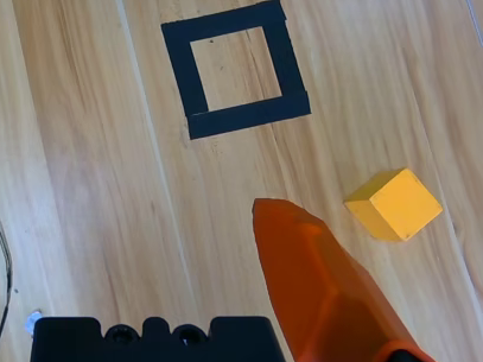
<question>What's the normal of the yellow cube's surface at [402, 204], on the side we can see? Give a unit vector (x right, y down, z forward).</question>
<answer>[0.25, -0.10, -0.96]</answer>
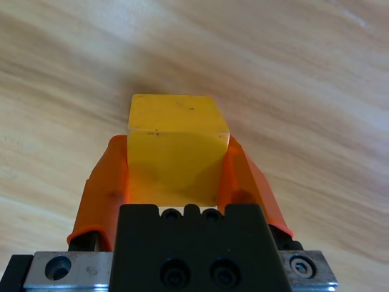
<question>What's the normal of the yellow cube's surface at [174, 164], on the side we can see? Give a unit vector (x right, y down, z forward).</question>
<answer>[0.12, 0.53, -0.84]</answer>
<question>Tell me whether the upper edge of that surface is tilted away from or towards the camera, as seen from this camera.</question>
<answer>towards</answer>
